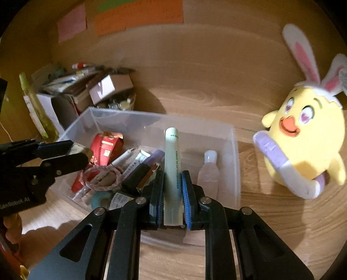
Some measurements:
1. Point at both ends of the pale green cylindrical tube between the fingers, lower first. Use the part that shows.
(173, 225) and (171, 127)
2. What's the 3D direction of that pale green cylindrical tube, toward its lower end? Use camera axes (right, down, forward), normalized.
(0.02, 0.78, -0.62)
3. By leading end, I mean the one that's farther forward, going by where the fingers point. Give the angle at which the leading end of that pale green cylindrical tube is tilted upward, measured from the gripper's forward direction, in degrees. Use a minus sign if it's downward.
37
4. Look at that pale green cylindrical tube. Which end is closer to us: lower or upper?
the lower end
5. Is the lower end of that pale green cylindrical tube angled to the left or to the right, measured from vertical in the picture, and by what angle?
1° to the right
